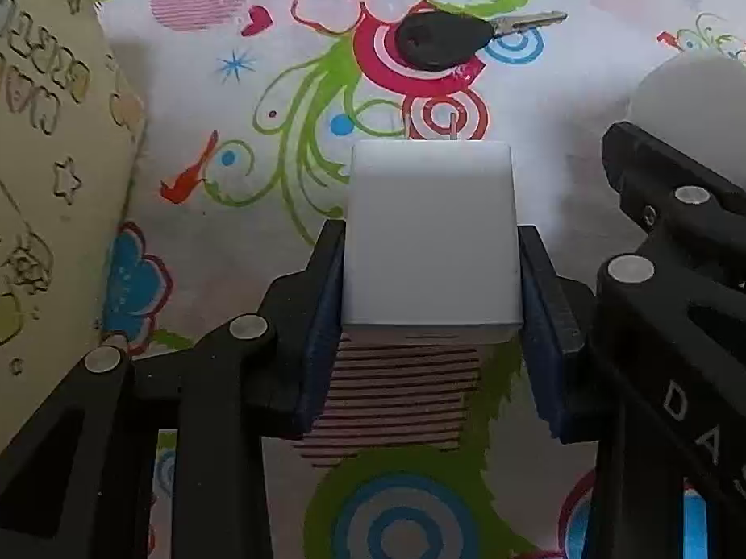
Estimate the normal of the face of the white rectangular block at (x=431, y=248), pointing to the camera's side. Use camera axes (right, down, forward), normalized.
(-0.06, -0.26, -0.96)
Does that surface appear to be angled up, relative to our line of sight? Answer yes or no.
Yes.
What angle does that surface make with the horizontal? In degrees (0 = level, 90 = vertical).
4 deg.
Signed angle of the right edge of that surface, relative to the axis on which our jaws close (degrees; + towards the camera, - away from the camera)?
-1
